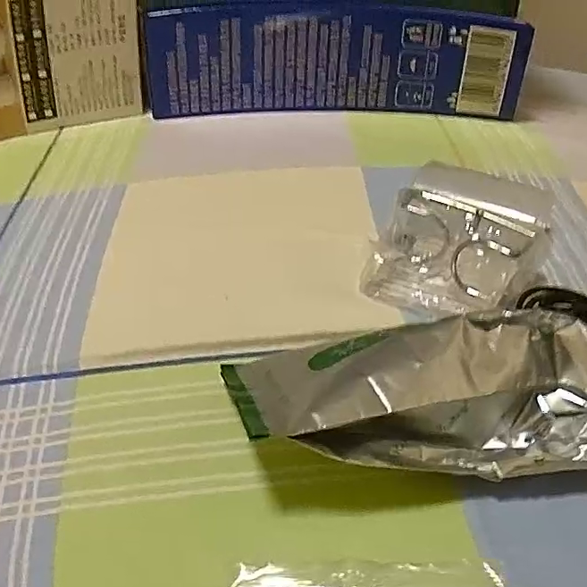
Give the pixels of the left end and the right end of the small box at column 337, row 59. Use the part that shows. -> column 145, row 73 and column 529, row 73
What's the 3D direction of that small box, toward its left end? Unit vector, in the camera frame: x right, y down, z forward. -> x=-1.00, y=0.05, z=-0.05
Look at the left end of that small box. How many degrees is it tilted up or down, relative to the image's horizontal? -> 0°
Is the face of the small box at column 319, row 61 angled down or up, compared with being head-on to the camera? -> down
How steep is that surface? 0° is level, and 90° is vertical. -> 89°
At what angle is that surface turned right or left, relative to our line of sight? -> right by 5°
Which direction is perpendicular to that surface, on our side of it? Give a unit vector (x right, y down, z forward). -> x=0.07, y=0.58, z=-0.81
